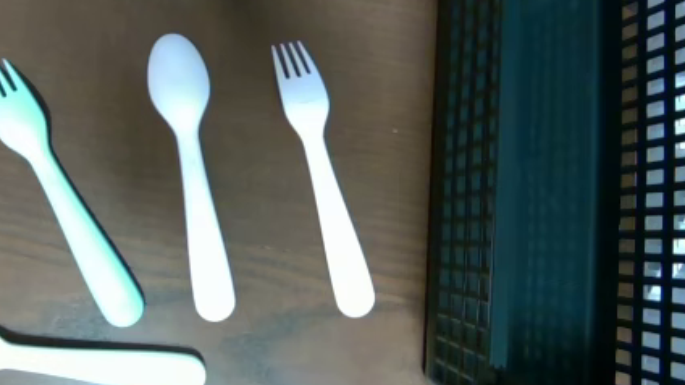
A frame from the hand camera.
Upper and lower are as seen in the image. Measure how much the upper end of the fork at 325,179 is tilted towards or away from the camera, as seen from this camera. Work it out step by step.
Ends: upper 289,41; lower 359,316
Axis, lower to upper (right, down, forward): (-0.24, -0.97, -0.03)
Result: 0°
